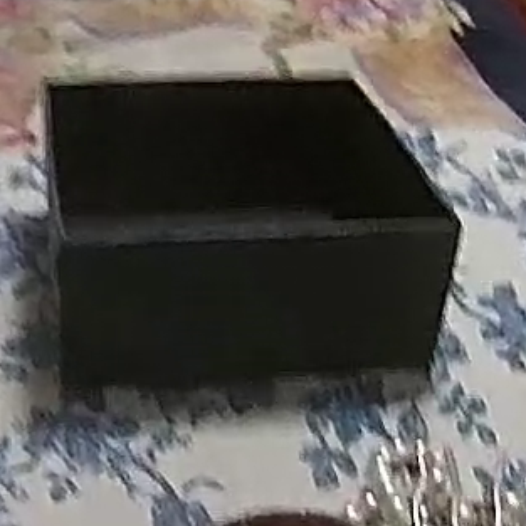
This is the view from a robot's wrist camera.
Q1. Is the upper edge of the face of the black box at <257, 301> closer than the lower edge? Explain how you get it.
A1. Normal (right, down, forward): (0.20, 0.54, -0.82)
Result: yes

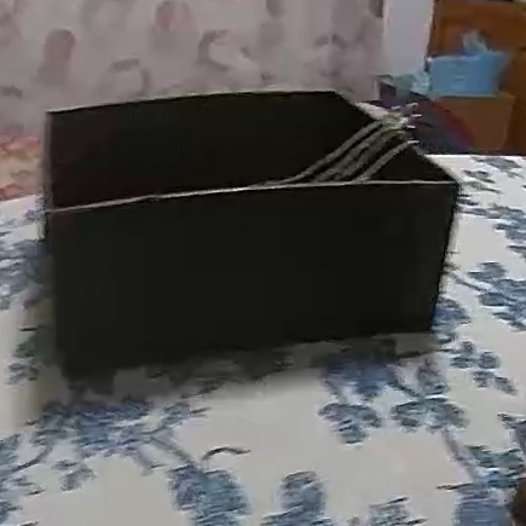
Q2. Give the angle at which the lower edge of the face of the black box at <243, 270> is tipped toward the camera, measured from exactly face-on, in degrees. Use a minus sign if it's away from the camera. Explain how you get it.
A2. Normal (right, down, forward): (0.25, 0.44, -0.86)
Result: -28

